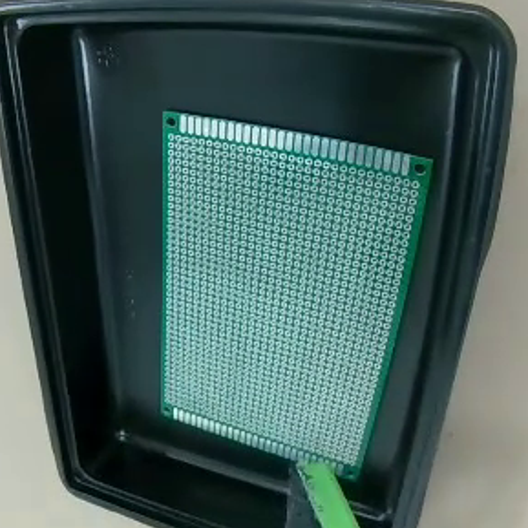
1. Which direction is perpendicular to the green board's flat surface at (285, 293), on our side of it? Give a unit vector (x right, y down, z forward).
x=-0.34, y=0.42, z=-0.84
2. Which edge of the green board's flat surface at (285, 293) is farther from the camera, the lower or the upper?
The lower edge
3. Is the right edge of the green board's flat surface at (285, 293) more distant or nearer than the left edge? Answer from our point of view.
Nearer
